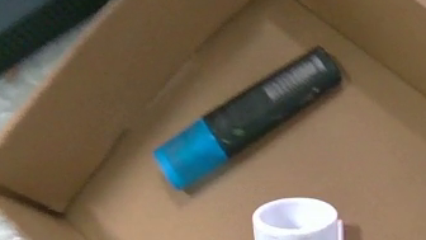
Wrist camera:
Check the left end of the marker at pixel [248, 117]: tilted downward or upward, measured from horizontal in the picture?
Down
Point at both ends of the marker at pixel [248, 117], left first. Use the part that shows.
[163, 174] and [335, 60]
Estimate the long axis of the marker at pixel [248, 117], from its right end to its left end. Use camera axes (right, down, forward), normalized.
(-0.83, 0.55, 0.02)
